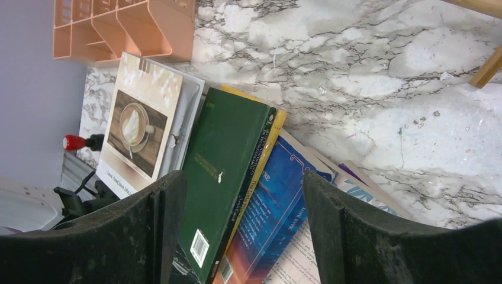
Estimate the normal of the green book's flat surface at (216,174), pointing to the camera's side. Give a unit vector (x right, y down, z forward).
[-0.76, -0.21, -0.61]
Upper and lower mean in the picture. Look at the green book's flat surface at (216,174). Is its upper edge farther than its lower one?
Yes
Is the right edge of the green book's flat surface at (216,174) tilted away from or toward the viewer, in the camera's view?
Toward
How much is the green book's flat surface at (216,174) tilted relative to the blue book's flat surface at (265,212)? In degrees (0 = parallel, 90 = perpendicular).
0 degrees
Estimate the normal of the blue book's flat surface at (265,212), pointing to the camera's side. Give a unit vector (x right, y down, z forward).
[-0.77, -0.21, -0.61]
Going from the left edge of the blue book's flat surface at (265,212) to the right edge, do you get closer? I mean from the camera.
Yes
